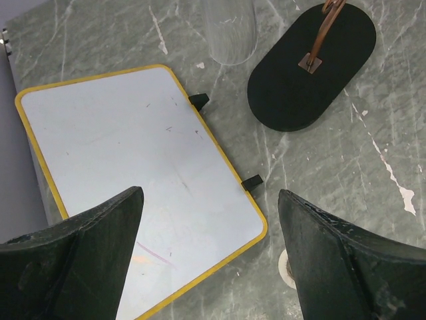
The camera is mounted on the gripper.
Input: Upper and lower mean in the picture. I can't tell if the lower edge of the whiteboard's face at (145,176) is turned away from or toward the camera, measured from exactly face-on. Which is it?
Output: Toward the camera
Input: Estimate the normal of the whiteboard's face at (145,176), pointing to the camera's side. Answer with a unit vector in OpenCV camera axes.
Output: [0.34, -0.45, -0.83]
